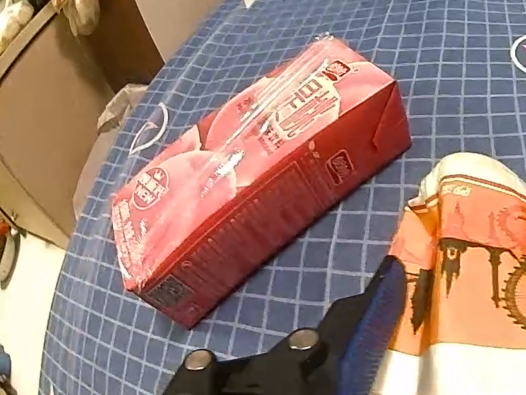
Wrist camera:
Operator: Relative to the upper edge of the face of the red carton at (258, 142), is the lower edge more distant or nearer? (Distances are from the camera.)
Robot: Nearer
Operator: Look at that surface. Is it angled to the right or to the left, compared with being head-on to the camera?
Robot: Left
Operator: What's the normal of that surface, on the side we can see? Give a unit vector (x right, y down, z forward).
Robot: x=-0.45, y=-0.52, z=-0.73
